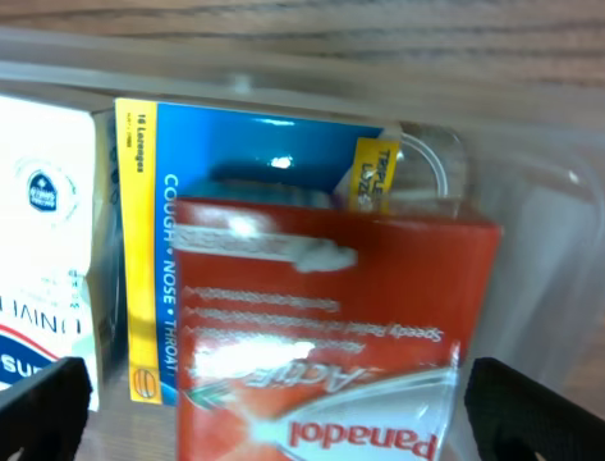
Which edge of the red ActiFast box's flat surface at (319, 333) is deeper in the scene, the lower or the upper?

Lower

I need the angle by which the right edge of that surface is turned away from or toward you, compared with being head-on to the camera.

Away by 5 deg

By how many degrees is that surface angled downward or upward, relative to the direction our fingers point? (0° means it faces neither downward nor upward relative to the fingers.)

Up by 10 deg

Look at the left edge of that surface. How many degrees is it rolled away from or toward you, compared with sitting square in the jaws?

Away by 1 deg

